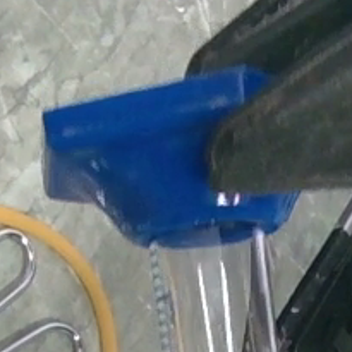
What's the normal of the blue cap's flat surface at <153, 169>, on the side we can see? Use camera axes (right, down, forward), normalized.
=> [-0.18, 0.44, -0.88]
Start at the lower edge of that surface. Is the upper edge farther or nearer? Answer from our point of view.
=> nearer
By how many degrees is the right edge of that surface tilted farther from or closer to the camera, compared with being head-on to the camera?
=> 13 degrees closer to the camera
